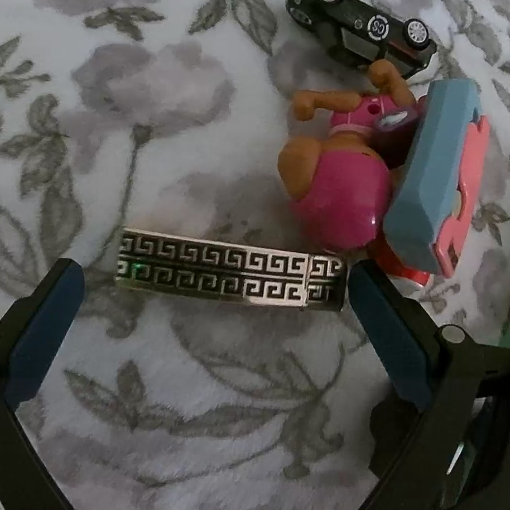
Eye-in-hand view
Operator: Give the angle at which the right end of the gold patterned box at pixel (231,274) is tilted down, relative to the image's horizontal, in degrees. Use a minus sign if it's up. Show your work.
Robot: Ends: right (345,286); left (118,254)
Result: 8
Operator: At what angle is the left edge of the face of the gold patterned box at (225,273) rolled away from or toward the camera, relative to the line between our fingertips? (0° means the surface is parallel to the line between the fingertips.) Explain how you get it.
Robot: Normal (right, down, forward): (0.21, -0.01, -0.98)
Line between the fingertips: (0.99, -0.01, 0.13)
Result: 4 degrees toward
